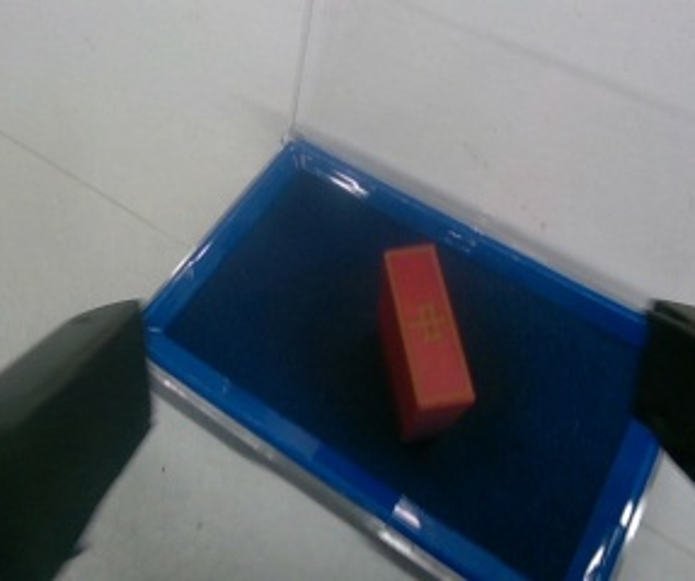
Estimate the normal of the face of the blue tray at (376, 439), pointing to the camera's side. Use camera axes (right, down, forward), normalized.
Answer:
(0.00, -0.42, -0.91)
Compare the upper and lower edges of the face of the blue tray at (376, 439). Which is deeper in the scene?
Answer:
the upper edge
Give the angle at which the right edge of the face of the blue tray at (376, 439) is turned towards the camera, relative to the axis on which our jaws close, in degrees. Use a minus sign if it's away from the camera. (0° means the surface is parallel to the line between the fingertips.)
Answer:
1
